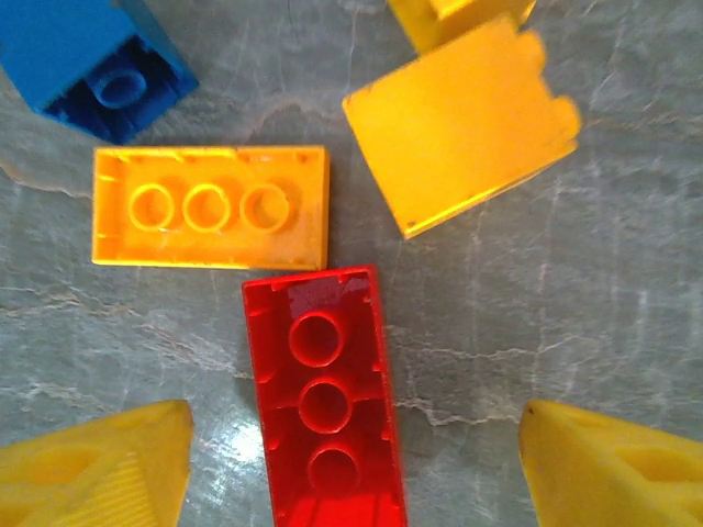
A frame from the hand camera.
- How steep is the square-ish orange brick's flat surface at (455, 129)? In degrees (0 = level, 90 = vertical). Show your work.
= Normal (right, down, forward): (-0.12, 0.00, -0.99)
Up: (-0.13, 0.01, -0.99)
Result: 1 degree
